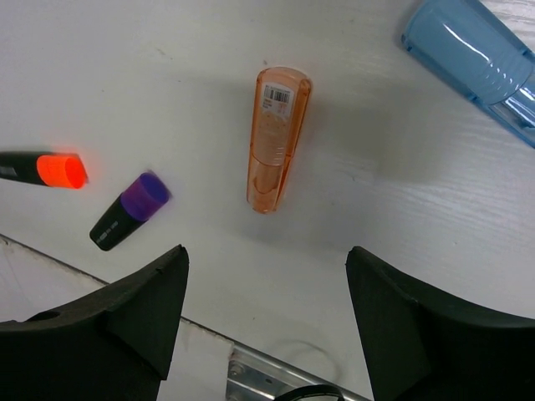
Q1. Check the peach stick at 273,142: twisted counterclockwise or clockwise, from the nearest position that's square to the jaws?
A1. clockwise

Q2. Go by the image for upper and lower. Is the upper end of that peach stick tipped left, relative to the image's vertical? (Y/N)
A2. N

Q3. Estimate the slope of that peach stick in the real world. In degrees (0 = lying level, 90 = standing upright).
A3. 3°

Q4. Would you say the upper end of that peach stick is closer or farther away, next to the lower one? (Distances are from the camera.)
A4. closer

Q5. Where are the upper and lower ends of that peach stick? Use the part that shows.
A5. 287,67 and 259,213

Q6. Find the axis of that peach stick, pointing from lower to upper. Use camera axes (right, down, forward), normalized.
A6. x=0.16, y=-0.79, z=-0.59

